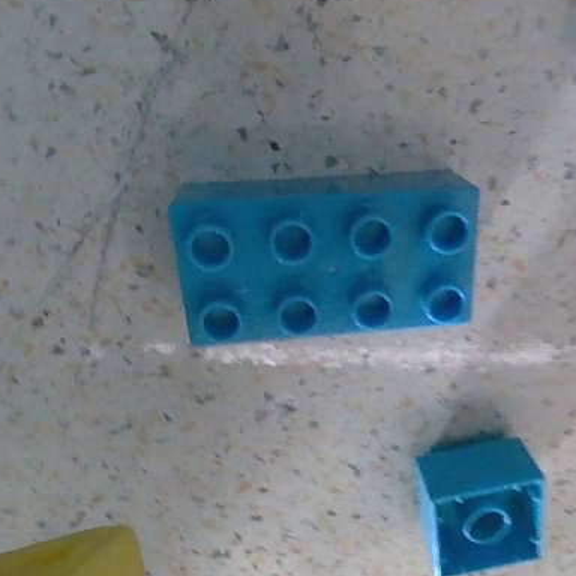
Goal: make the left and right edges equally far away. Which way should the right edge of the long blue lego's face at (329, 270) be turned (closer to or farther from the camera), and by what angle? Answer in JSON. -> {"turn": "closer", "degrees": 6}
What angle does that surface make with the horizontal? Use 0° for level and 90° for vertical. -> 3 deg
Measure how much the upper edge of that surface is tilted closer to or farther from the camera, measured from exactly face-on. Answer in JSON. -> {"direction": "closer", "degrees": 17}
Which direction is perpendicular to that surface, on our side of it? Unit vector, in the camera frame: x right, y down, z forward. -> [0.03, 0.32, -0.95]
